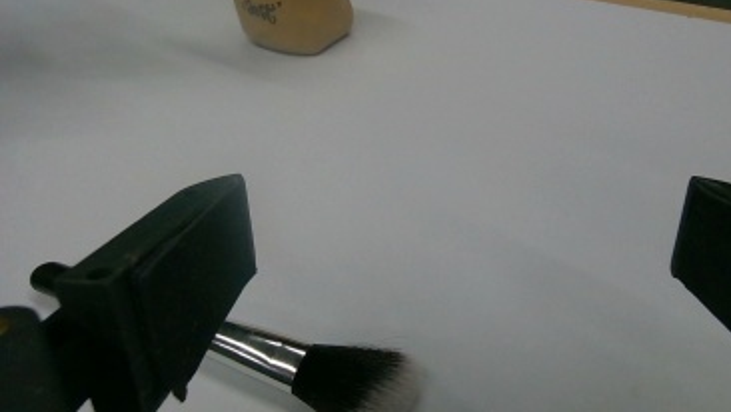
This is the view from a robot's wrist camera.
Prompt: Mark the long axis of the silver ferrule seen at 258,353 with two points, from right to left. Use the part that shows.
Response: 300,368 and 214,337

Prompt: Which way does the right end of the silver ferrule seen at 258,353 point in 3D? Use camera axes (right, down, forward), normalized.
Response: (0.86, 0.15, -0.49)

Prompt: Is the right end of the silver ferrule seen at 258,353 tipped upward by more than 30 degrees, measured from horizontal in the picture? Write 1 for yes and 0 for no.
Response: 0

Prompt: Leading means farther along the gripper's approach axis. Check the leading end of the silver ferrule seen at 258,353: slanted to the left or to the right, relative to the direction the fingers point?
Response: left

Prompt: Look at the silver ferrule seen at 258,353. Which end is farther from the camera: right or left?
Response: the left end

